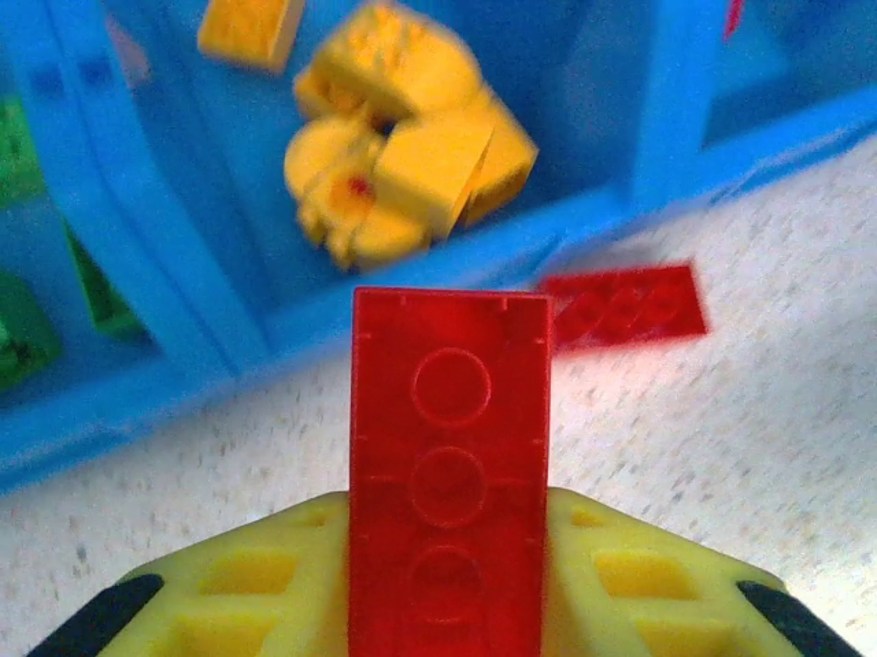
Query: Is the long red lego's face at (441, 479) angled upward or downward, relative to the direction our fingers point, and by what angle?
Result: 28° up
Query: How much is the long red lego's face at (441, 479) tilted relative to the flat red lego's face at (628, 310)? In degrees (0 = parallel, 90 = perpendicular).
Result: 10°
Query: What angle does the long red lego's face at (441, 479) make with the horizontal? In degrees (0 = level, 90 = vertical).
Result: 11°
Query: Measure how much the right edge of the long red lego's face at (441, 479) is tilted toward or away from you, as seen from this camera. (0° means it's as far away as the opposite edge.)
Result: 2° away
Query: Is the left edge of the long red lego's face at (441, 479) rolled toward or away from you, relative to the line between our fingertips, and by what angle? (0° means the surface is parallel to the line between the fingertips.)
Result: 3° toward
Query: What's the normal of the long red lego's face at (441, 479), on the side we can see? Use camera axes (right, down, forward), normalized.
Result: x=0.03, y=-0.02, z=-1.00
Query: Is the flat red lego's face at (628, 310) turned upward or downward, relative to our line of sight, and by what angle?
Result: 14° up
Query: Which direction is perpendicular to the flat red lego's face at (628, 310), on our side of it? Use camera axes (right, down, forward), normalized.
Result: x=0.05, y=-0.19, z=-0.98
